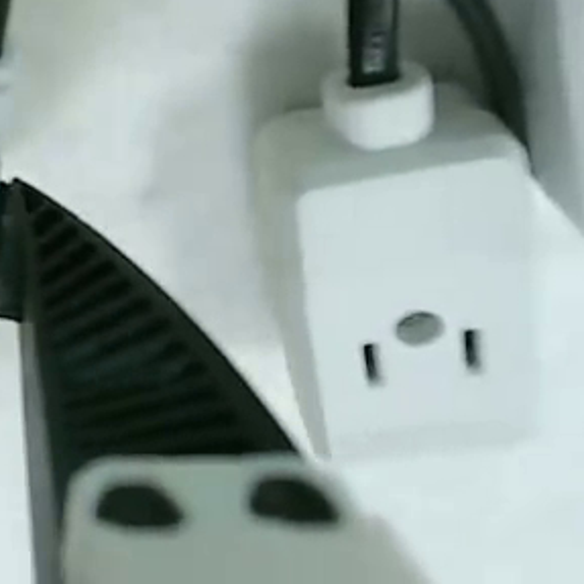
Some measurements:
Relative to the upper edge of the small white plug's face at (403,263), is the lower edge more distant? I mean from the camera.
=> Yes.
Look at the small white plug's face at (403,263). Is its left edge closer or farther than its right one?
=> Closer.
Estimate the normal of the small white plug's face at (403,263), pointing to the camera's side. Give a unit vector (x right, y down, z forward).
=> (0.22, 0.58, -0.78)
